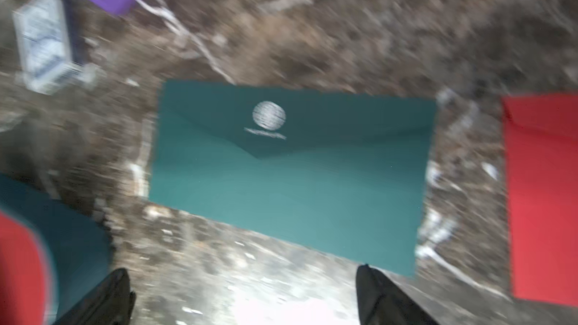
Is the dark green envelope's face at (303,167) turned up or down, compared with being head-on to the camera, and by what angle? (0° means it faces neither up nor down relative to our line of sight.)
Down by 3°
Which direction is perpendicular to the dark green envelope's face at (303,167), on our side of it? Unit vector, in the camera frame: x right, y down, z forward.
[-0.15, 0.03, -0.99]
